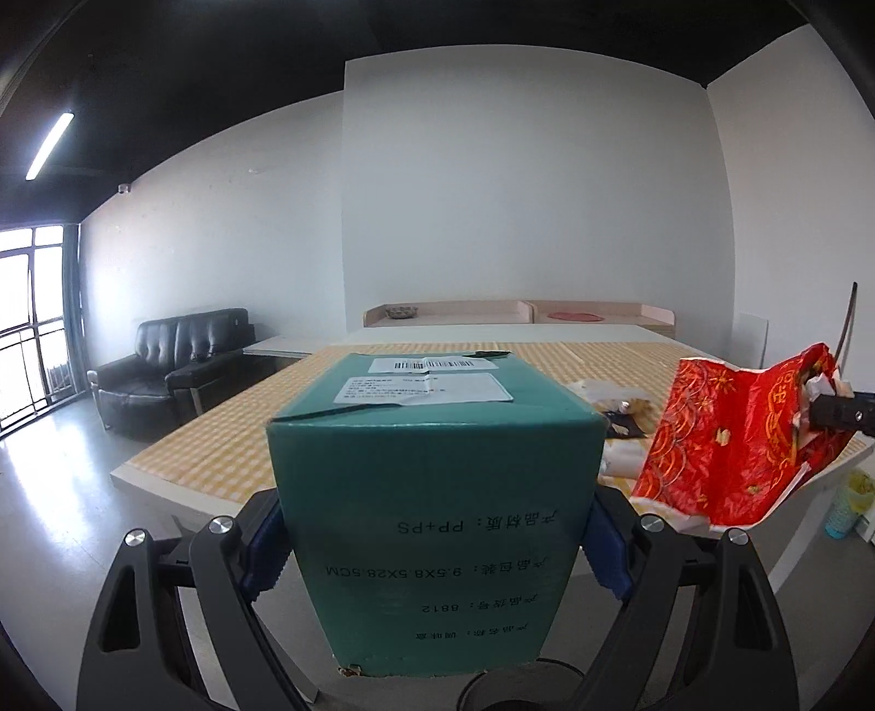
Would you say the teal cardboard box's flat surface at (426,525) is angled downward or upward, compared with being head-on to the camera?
Downward.
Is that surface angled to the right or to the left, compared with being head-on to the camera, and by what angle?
To the right by 1 deg.
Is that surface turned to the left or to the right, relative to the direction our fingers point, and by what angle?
To the right by 2 deg.
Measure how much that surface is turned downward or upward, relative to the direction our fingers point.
Upward by 4 deg.
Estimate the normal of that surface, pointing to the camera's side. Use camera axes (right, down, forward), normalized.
(0.05, 0.18, -0.98)
